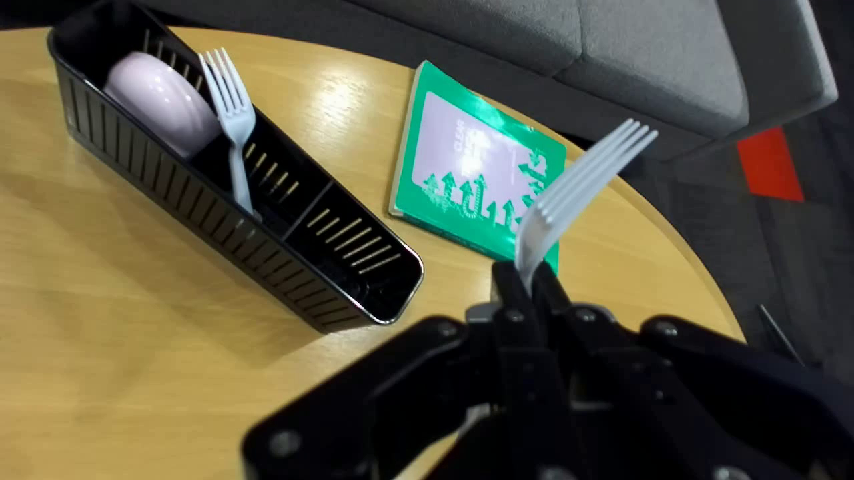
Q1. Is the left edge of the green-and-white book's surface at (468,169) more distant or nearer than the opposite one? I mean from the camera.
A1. nearer

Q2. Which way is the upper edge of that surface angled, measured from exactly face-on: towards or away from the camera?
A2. away

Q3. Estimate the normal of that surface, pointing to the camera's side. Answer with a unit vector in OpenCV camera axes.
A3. x=0.54, y=-0.29, z=-0.79

